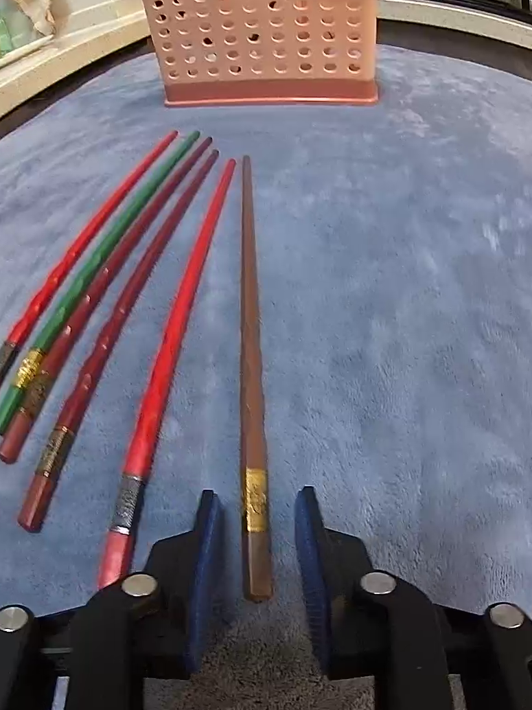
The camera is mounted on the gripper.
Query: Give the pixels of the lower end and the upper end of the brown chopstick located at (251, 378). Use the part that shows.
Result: (257, 601) and (247, 156)
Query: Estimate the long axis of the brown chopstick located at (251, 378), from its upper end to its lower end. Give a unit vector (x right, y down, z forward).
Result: [0.04, 0.80, -0.60]
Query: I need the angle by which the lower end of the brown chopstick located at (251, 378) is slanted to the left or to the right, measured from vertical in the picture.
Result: 1 degree right
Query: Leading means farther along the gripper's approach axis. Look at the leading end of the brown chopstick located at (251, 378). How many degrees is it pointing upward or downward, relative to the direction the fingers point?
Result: 44 degrees up
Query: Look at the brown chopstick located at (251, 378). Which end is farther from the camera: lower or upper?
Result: Upper
